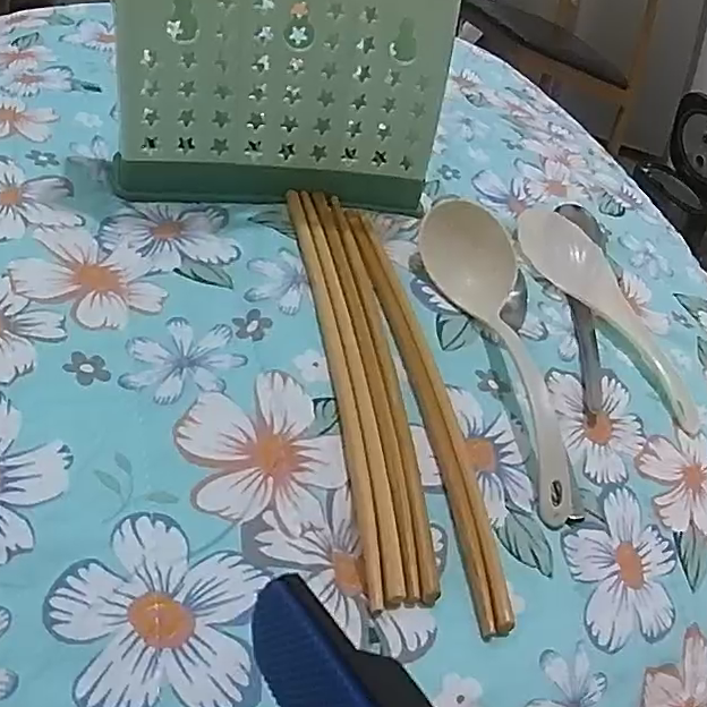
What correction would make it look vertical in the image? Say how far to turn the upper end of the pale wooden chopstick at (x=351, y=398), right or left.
Turn it right by 11°.

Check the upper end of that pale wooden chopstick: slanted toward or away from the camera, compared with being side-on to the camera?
Away from the camera.

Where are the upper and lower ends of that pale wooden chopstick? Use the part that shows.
(x=297, y=190) and (x=381, y=611)

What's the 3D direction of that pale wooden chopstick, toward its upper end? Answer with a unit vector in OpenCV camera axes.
(-0.17, -0.69, 0.70)

